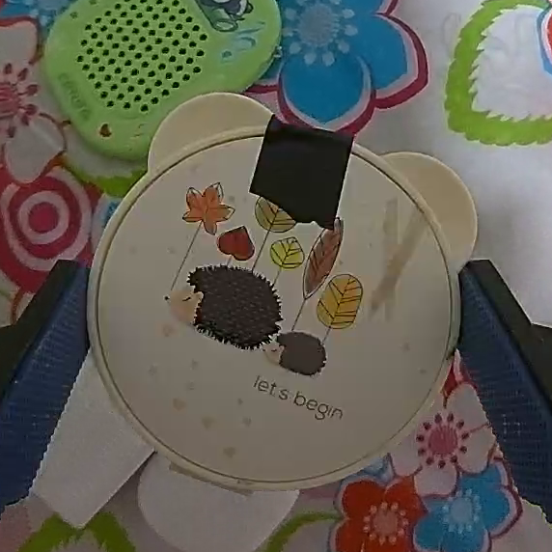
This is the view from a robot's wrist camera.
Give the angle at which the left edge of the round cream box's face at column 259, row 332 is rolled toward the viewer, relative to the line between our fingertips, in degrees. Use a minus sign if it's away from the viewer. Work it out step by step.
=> Normal (right, down, forward): x=-0.02, y=-0.01, z=-1.00
Line between the fingertips: x=1.00, y=0.00, z=0.01
Result: -2
